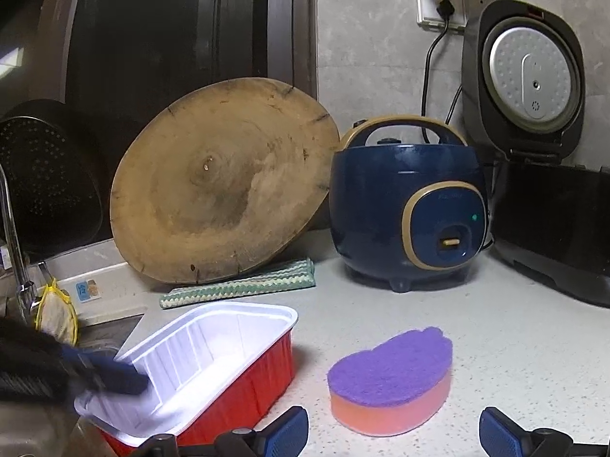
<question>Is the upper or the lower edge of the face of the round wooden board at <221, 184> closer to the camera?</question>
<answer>The lower edge</answer>
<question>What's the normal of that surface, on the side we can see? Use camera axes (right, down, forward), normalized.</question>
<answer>(-0.06, -0.10, -0.99)</answer>
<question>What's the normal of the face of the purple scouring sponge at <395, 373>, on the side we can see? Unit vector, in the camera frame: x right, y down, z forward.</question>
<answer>(-0.10, -0.97, -0.22)</answer>
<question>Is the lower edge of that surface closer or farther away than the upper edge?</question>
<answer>Closer</answer>
